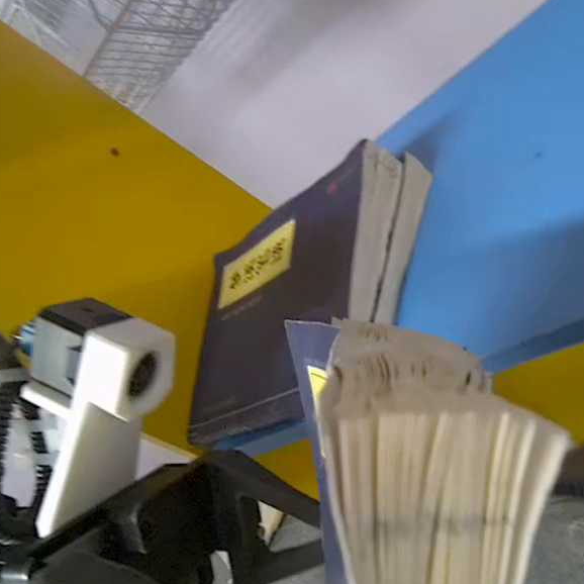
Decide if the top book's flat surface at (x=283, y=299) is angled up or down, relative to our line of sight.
up

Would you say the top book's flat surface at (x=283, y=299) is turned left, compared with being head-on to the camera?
yes

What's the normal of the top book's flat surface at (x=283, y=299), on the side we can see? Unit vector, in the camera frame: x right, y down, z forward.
(-0.85, -0.30, -0.43)

